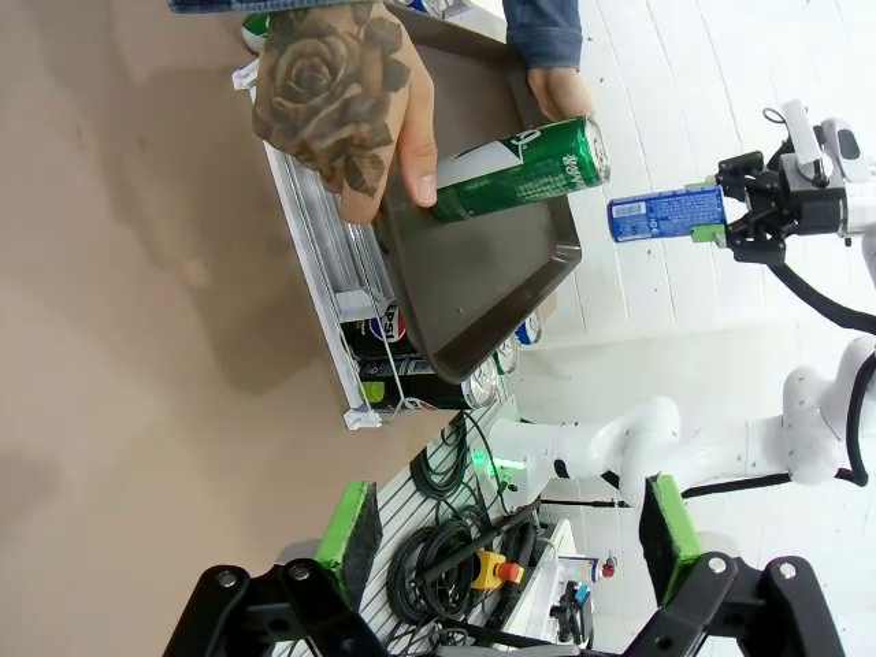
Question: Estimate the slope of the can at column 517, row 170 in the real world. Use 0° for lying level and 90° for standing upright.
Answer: 85 degrees.

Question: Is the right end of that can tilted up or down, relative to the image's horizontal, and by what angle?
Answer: 16 degrees up.

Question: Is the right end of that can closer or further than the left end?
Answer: Closer.

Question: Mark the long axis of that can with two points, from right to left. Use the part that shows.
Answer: column 604, row 146 and column 431, row 197

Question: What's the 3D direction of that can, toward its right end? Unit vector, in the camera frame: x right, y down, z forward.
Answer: (0.85, -0.15, -0.51)

